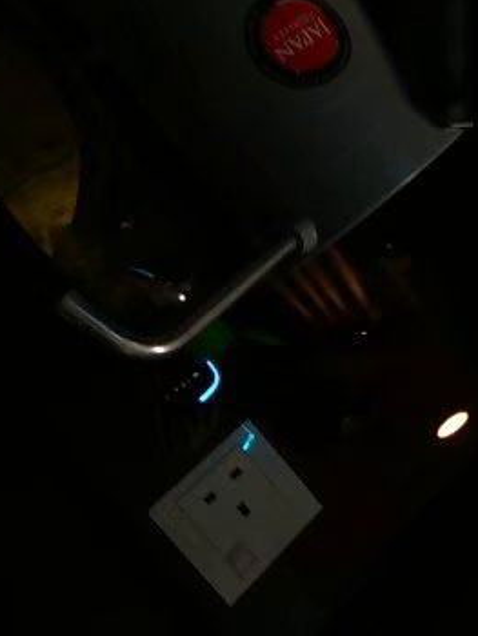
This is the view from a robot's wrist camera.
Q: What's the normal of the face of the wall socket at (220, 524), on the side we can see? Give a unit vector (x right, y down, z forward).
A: x=0.22, y=-0.08, z=-0.97
